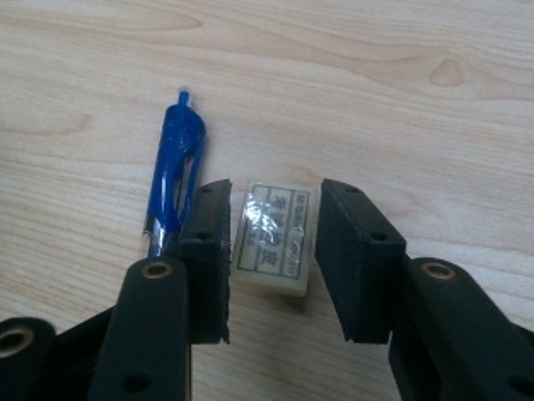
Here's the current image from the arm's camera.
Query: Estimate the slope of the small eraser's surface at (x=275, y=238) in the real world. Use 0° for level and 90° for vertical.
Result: 2 degrees
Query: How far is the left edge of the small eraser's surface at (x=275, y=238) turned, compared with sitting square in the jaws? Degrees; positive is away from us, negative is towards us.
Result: 5
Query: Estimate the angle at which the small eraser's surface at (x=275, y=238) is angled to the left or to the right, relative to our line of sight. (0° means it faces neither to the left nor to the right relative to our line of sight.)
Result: right by 1 degree
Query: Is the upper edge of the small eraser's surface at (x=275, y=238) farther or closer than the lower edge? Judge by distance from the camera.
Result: farther
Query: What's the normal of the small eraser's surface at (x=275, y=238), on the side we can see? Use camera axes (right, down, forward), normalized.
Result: x=0.00, y=-0.38, z=-0.92
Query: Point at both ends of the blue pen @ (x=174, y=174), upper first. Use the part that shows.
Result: (x=191, y=90) and (x=157, y=258)
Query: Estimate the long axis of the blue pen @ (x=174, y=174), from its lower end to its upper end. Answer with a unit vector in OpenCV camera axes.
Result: x=0.08, y=-0.92, z=0.39
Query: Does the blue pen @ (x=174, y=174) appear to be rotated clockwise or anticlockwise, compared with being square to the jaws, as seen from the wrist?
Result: clockwise
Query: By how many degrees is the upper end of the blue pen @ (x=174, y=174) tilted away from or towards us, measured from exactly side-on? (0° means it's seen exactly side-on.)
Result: away by 26 degrees
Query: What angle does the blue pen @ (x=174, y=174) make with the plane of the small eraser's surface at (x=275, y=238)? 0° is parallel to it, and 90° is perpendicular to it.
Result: 1 degree
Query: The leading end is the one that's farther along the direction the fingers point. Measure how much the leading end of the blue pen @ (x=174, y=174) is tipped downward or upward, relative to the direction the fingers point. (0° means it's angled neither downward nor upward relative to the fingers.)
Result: up by 49 degrees
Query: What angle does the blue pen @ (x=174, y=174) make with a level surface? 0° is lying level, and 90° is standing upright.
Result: 1 degree
